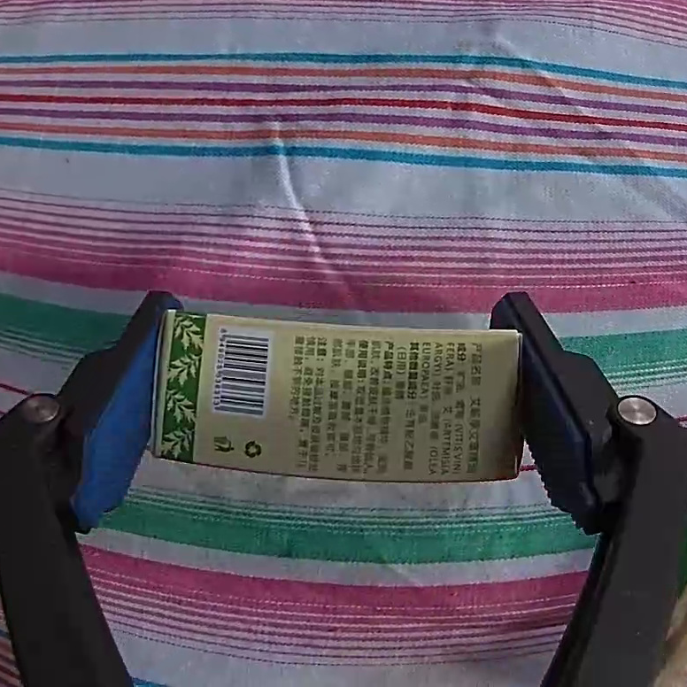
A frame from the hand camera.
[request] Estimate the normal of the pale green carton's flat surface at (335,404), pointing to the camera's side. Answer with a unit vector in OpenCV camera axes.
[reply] [-0.06, -0.08, -0.99]
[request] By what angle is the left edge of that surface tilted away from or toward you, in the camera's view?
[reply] 4 deg away from me
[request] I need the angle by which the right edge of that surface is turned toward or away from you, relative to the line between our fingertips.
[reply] 4 deg toward me
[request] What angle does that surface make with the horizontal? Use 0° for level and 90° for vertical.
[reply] 3 deg
